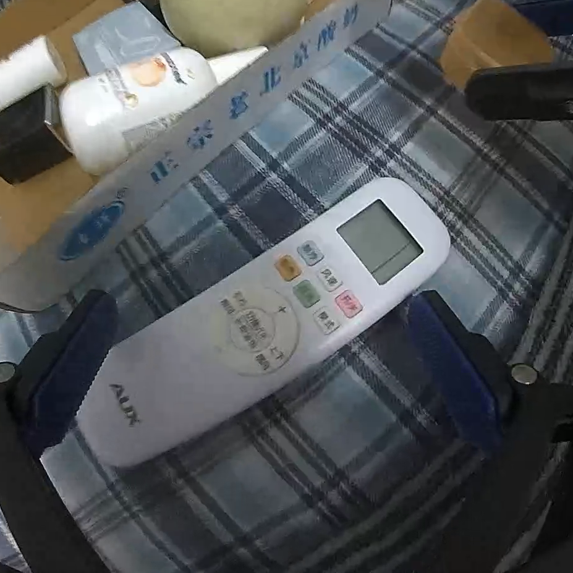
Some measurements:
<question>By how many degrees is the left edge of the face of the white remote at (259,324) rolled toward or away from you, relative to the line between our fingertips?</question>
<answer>Away by 6°</answer>
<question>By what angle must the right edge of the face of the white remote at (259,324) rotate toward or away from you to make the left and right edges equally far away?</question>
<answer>Turn it away from me by 6°</answer>
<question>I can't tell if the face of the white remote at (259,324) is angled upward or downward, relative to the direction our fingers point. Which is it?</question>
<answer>Up</answer>
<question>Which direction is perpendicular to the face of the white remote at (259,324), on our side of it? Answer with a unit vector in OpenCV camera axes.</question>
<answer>(-0.03, -0.21, -0.98)</answer>
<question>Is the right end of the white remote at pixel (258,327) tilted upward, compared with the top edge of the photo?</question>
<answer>Yes</answer>
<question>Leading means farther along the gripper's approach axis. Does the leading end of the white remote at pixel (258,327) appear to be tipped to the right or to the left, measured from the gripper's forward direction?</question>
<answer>Right</answer>
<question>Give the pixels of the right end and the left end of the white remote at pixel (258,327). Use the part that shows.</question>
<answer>(422,198) and (83,435)</answer>
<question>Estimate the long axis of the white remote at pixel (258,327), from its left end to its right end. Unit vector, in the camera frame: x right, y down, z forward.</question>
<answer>(0.80, -0.59, 0.10)</answer>
